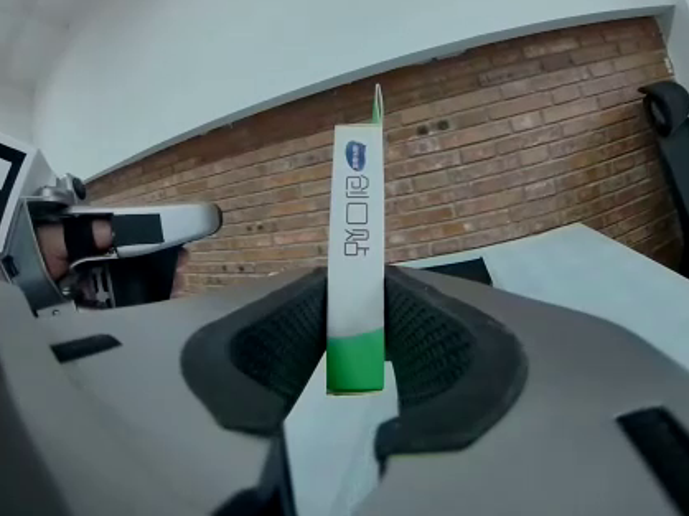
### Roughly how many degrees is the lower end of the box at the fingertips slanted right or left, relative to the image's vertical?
Left by 2 degrees.

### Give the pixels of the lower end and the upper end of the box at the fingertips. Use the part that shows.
352,394 and 361,87

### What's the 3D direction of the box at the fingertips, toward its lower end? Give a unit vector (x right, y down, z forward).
x=-0.03, y=1.00, z=0.04

